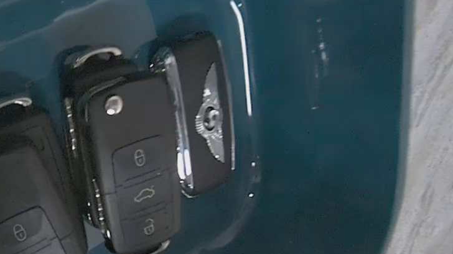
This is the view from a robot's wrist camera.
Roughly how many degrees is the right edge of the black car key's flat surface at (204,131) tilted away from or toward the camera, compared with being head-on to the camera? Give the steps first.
Normal (right, down, forward): [0.73, 0.12, -0.68]
Result: away by 45 deg

